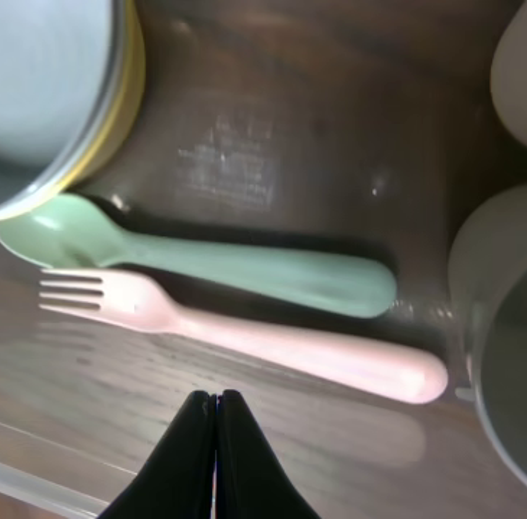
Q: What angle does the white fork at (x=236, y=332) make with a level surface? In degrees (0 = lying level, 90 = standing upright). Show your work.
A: Ends: right (x=446, y=388); left (x=41, y=280)
Axis, left to right (right, down, forward): x=0.97, y=0.23, z=-0.08
Up: x=-0.10, y=0.12, z=-0.99
Result: 1°.
